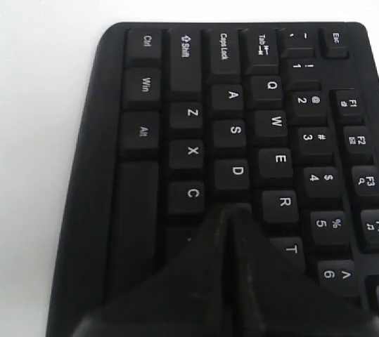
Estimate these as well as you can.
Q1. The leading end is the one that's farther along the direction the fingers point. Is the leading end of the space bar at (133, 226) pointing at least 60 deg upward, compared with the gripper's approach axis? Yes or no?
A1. no

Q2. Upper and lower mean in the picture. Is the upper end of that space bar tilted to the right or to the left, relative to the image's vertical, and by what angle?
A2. 5 deg to the right

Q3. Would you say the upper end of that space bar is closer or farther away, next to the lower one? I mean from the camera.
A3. farther away

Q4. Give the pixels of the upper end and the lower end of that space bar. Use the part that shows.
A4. (139, 160) and (127, 299)

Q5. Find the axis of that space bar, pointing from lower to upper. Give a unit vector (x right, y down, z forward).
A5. [0.02, -0.94, 0.34]

